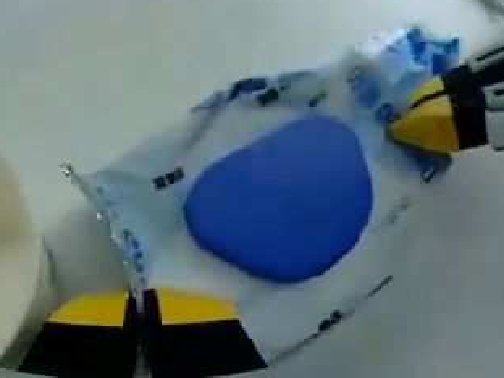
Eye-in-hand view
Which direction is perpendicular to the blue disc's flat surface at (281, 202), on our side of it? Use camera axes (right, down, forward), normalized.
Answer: (0.32, -0.39, -0.86)
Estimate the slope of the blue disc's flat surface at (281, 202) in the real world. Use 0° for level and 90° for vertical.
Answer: 1°
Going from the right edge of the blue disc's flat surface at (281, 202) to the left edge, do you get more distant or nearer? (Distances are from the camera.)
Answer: nearer
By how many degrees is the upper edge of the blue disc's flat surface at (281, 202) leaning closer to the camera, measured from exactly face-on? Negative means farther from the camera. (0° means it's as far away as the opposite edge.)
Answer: -23
